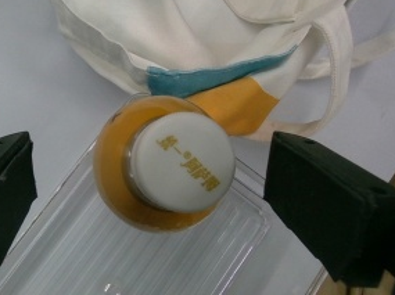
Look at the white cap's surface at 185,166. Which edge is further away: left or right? the right edge
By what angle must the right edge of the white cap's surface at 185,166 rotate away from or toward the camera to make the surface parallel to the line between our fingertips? turn it toward the camera by 1 degree
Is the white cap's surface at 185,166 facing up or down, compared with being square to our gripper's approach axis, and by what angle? up by 24 degrees
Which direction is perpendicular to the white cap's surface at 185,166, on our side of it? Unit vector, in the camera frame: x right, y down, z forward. (0.26, -0.05, -0.96)
